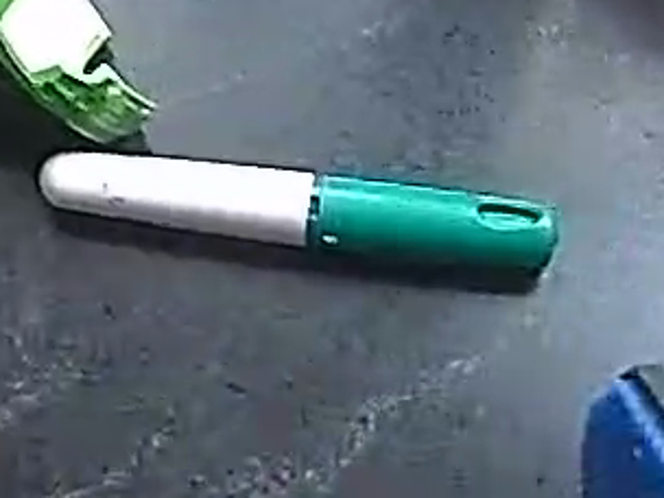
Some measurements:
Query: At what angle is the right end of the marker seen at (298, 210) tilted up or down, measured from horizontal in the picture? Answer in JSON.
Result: {"direction": "down", "degrees": 8}
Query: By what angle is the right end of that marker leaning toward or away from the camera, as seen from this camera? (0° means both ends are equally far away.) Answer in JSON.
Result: {"direction": "toward", "degrees": 3}
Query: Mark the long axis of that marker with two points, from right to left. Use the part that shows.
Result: (556, 244) and (40, 173)
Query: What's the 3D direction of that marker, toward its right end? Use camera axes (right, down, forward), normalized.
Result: (0.99, 0.14, -0.03)
